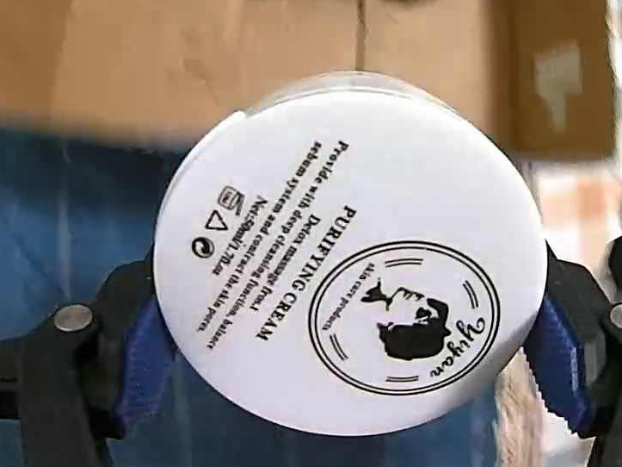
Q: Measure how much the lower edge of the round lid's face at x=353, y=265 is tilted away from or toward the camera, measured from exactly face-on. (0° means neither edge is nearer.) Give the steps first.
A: Normal (right, down, forward): [-0.04, 0.28, -0.96]
Result: away by 20 degrees
